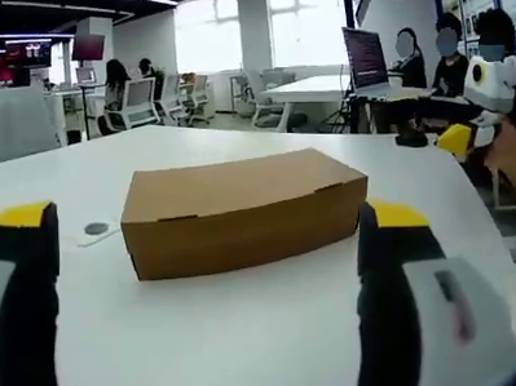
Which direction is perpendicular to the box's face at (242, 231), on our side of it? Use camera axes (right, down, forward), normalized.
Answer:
(0.33, 0.47, -0.82)
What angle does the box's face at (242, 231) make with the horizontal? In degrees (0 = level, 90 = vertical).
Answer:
87°.
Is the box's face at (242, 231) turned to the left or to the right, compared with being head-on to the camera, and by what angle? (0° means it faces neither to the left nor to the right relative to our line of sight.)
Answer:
20° right.
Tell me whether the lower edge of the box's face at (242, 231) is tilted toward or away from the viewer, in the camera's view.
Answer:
Away.
